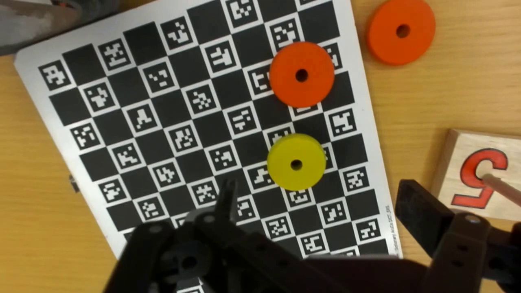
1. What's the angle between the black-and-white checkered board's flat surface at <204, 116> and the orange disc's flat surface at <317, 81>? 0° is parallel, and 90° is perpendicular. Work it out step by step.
Normal (right, down, forward): x=-0.02, y=0.28, z=-0.96
Other normal: x=-0.04, y=0.26, z=-0.97
Result: 2°.
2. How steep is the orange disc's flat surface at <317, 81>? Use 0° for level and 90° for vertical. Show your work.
Normal (right, down, forward): x=-0.04, y=0.26, z=-0.97
Up: x=-0.02, y=0.28, z=-0.96
Result: 2°.
